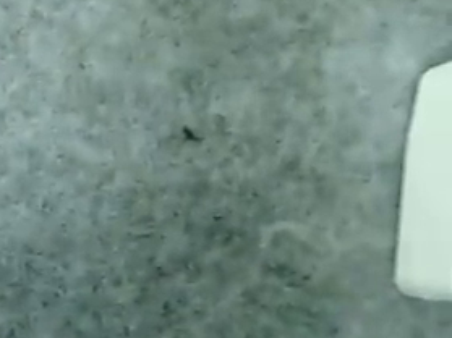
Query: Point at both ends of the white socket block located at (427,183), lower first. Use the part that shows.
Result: (421,299) and (433,64)
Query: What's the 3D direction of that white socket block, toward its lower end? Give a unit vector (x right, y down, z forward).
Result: [-0.05, 0.98, -0.20]
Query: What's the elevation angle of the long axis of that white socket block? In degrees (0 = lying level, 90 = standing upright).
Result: 5 degrees
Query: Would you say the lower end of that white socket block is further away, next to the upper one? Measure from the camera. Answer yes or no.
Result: No
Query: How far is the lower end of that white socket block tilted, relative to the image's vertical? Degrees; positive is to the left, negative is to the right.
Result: 3
